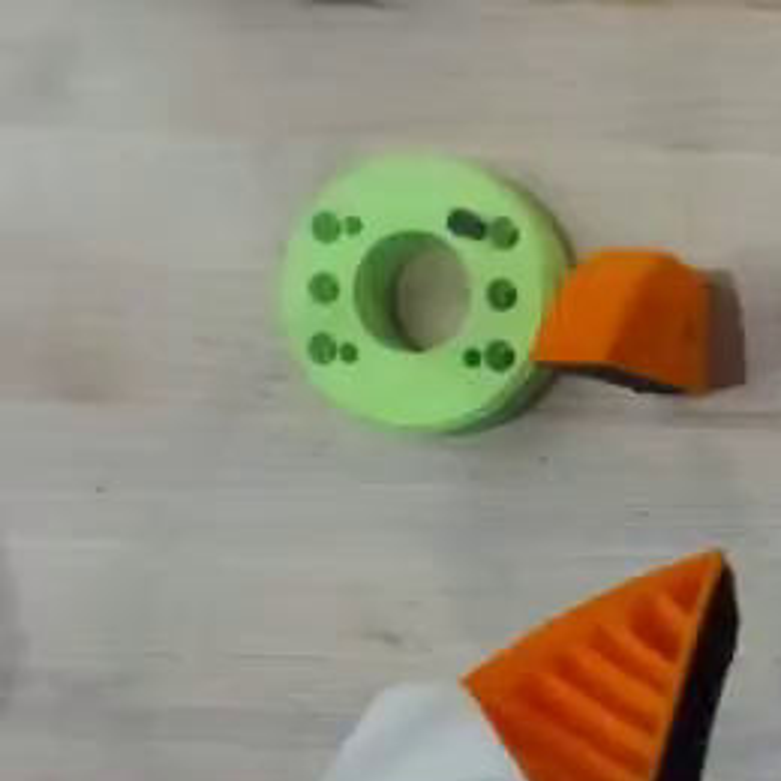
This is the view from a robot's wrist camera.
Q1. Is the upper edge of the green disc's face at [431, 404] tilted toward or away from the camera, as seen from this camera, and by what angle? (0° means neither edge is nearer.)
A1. away from the camera by 4°

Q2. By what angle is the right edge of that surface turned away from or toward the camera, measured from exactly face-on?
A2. toward the camera by 29°

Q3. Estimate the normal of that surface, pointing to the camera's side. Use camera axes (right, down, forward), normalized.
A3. [-0.51, -0.07, -0.86]

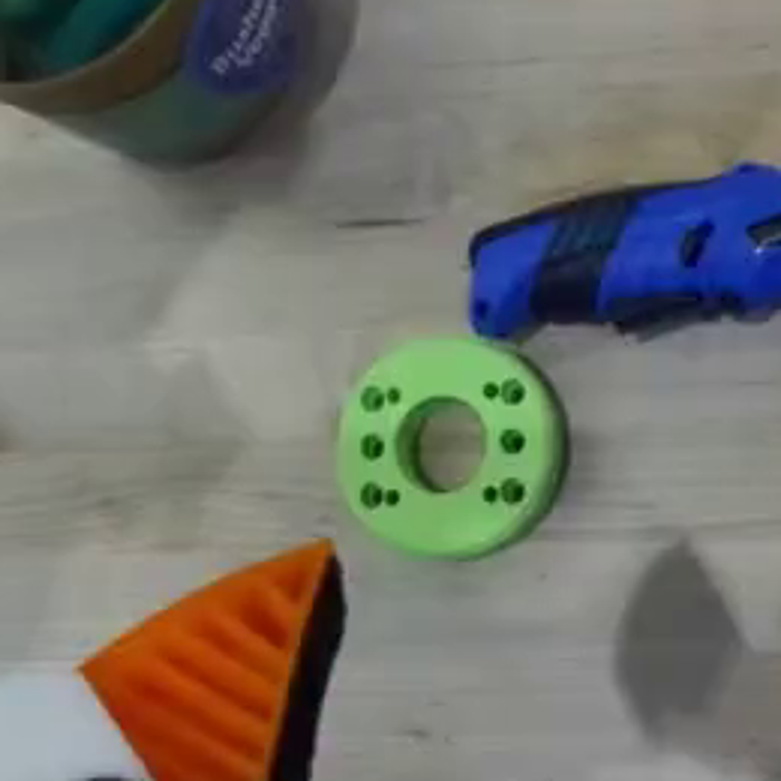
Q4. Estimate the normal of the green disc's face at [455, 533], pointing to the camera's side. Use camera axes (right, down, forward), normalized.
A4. [-0.39, -0.17, -0.90]

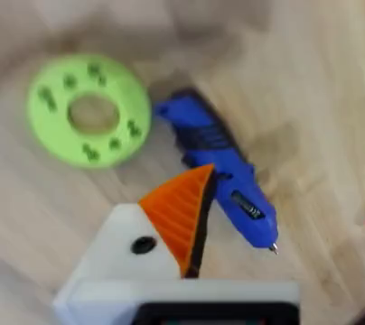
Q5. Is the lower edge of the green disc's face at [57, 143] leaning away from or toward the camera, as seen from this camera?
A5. away from the camera

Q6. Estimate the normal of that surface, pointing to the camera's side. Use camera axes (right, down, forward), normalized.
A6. [0.20, 0.36, -0.91]

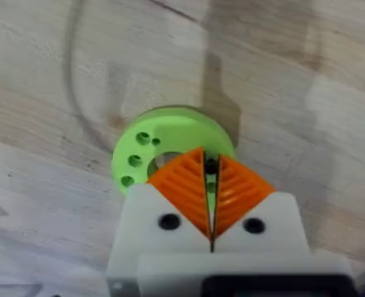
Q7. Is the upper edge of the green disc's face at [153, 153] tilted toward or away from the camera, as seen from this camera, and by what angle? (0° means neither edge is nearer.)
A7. toward the camera by 29°

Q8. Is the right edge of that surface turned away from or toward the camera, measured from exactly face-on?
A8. toward the camera

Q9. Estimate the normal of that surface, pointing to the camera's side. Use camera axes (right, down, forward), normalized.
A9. [-0.10, 0.46, -0.88]

